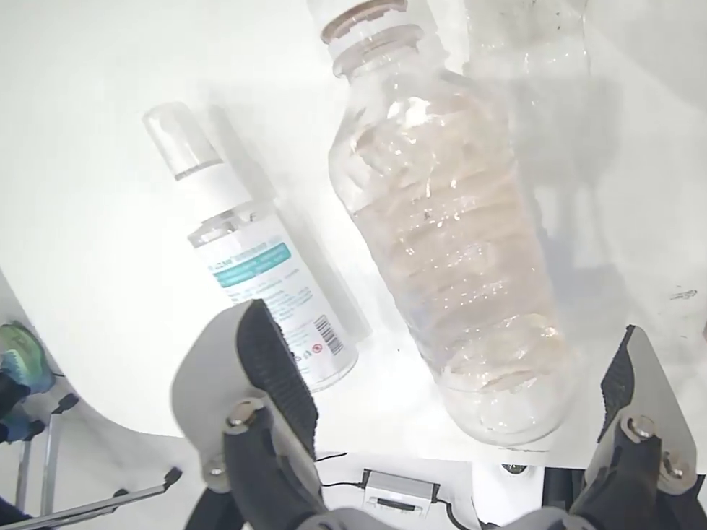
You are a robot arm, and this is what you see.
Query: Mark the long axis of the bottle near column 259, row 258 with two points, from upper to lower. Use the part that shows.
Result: column 156, row 106 and column 343, row 375
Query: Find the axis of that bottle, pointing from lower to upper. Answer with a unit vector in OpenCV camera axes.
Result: x=-0.51, y=-0.85, z=-0.12
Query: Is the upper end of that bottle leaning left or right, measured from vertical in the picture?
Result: Left.
